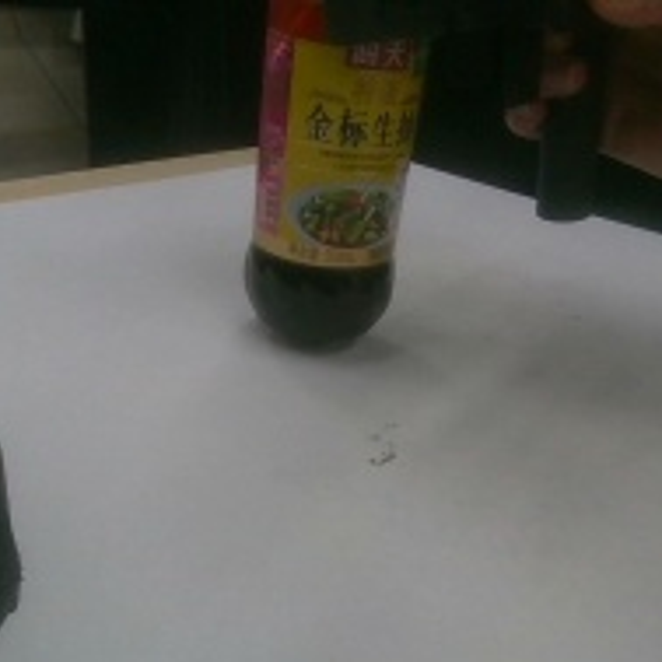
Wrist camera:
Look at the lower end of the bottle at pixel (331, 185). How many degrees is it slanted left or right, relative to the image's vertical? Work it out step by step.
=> Ends: lower (314, 346); upper (350, 3)
Result: left by 6°
